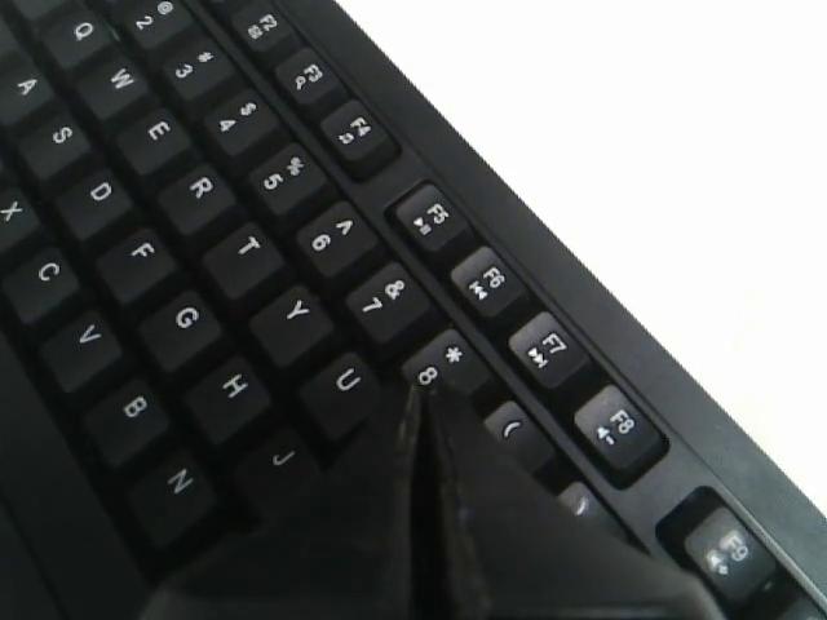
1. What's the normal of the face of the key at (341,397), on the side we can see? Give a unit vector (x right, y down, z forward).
[-0.05, -0.28, -0.96]
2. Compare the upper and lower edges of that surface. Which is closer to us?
the lower edge
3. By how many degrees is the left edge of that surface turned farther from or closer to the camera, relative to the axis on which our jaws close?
5° farther from the camera
